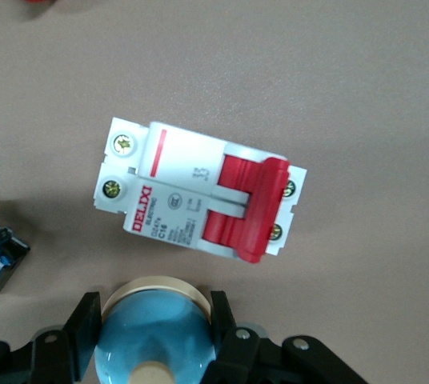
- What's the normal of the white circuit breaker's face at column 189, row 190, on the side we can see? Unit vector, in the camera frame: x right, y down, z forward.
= [0.04, 0.13, -0.99]
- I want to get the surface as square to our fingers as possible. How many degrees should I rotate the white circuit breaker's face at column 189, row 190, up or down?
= Turn it 1 degree up
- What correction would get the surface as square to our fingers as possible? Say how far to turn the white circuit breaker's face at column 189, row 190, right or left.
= Turn it 6 degrees right
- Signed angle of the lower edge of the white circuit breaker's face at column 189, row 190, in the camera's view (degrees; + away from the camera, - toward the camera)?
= 7
